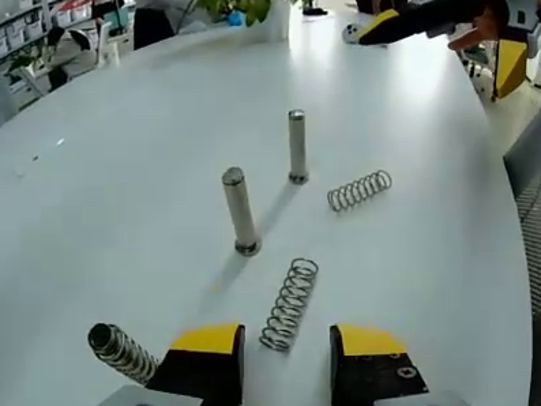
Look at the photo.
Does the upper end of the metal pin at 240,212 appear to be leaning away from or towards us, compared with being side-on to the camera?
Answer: Towards
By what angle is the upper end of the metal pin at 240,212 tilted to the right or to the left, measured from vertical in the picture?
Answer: 13 degrees left
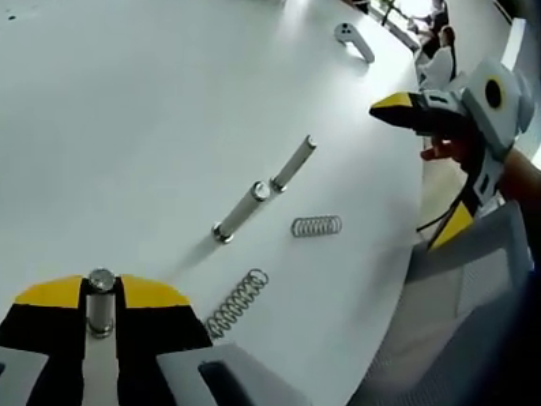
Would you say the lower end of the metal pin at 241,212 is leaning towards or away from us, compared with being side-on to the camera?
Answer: Away
